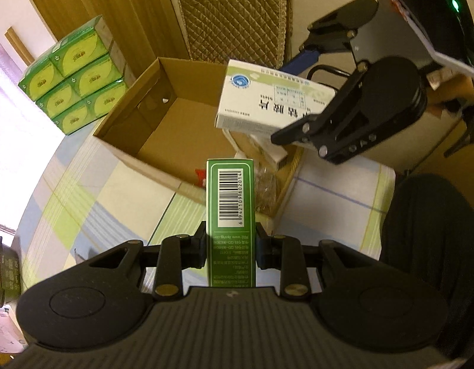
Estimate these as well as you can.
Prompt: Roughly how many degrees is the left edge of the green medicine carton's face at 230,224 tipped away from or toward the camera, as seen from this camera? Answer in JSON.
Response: {"direction": "none", "degrees": 0}

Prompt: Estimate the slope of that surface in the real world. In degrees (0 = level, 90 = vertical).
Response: 14 deg

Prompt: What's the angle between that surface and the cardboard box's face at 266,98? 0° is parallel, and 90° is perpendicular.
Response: 9 deg

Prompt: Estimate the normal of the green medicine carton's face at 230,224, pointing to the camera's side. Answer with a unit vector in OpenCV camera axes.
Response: [0.04, -0.19, -0.98]

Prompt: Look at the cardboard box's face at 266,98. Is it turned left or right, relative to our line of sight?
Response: right

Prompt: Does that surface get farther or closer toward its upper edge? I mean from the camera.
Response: farther

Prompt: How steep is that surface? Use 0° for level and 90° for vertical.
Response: 19 deg

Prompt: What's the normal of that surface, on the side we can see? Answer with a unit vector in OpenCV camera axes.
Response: [0.18, -0.25, -0.95]

